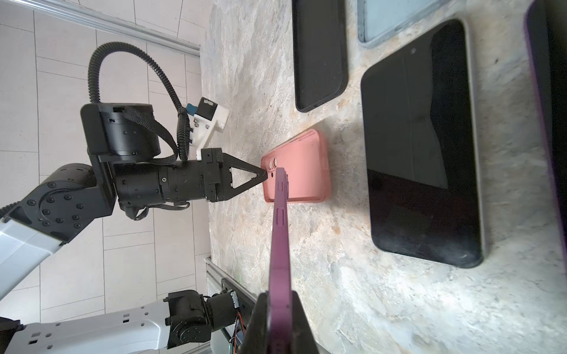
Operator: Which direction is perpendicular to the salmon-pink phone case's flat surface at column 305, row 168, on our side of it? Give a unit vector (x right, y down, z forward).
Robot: [-0.82, 0.02, -0.57]
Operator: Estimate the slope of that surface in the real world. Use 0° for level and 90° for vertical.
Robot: 1°.
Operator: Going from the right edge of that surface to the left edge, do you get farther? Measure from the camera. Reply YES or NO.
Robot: YES
